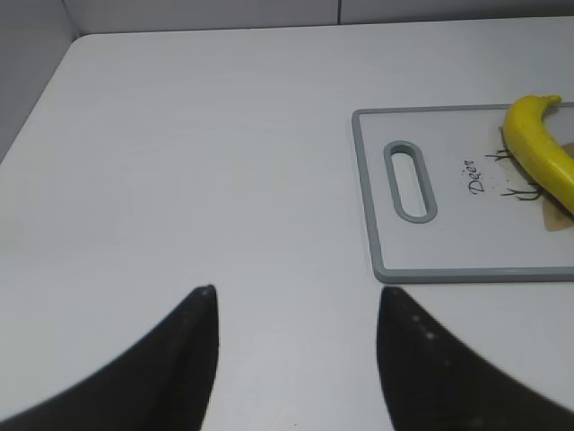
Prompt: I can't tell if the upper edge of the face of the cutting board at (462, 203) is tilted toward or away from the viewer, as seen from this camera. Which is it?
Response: away from the viewer

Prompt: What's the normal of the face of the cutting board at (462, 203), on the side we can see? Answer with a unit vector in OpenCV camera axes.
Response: [-0.05, -0.62, -0.79]

